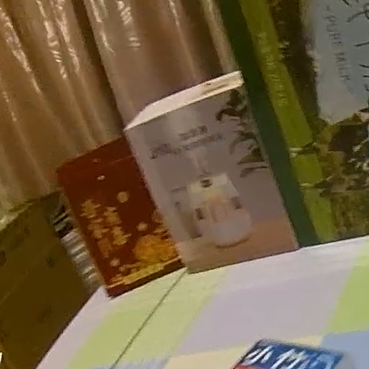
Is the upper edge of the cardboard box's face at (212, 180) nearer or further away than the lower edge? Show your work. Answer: Normal (right, down, forward): [-0.39, 0.38, -0.84]
Result: Nearer.
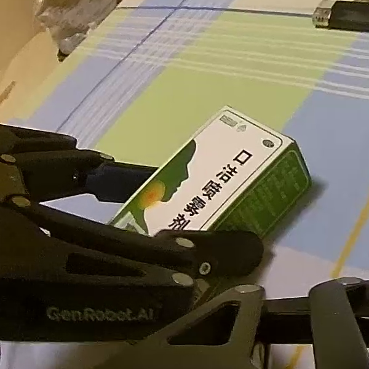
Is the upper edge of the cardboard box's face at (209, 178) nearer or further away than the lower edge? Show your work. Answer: Normal (right, down, forward): [-0.44, -0.63, -0.64]
Result: Further away.
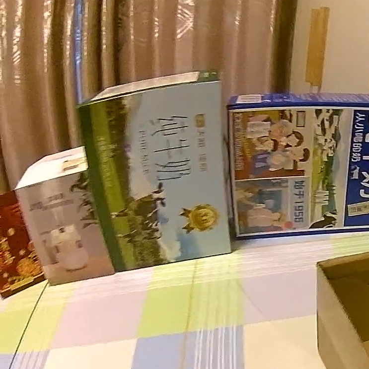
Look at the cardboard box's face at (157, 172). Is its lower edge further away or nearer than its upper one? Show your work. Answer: Normal (right, down, forward): [-0.04, 0.40, -0.91]
Result: Further away.
